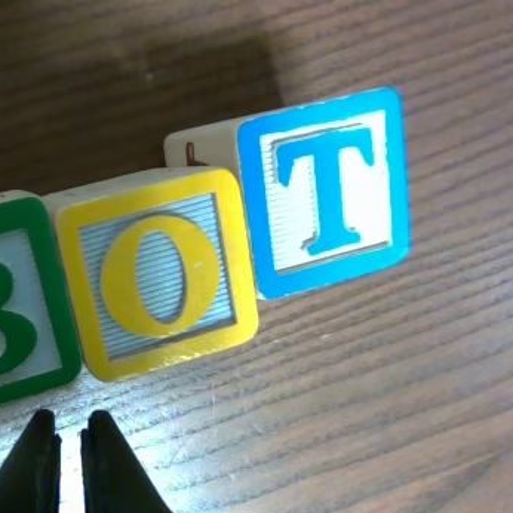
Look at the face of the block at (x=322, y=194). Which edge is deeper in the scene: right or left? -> the right edge
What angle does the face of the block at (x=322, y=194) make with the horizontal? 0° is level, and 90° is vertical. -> 1°
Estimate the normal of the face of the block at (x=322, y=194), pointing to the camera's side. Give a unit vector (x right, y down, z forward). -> (0.52, 0.16, -0.84)
